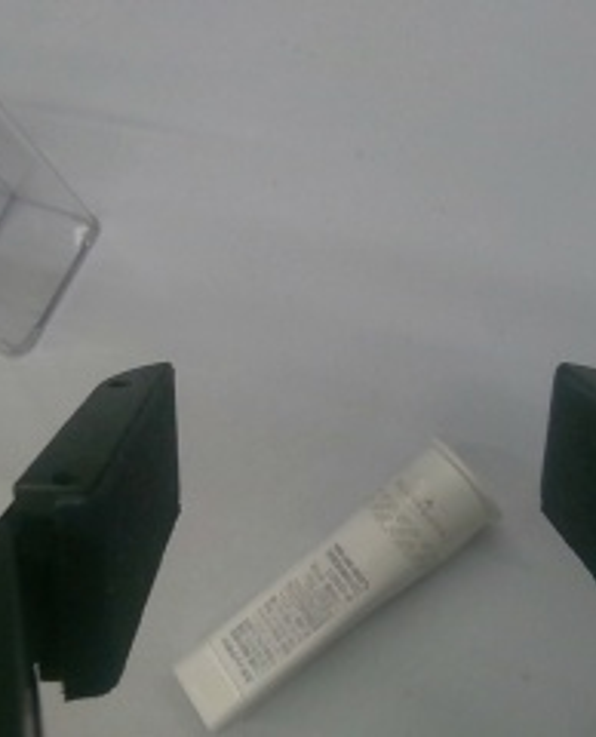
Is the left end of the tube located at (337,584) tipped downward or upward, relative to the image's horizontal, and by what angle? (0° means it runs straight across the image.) down by 39°
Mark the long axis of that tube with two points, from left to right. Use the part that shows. (190,702) and (475,474)
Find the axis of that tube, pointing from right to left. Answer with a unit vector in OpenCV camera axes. (-0.78, 0.62, -0.03)
